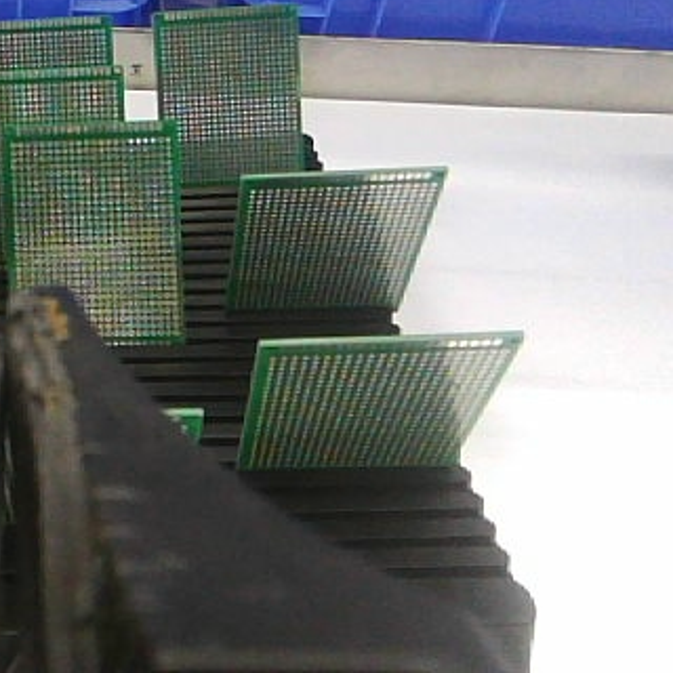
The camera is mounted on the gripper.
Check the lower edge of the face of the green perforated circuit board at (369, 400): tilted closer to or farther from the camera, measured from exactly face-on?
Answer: Farther
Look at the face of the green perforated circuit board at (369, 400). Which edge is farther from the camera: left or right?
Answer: Right
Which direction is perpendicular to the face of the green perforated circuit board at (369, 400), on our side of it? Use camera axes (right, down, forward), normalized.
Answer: (0.24, 0.84, -0.49)
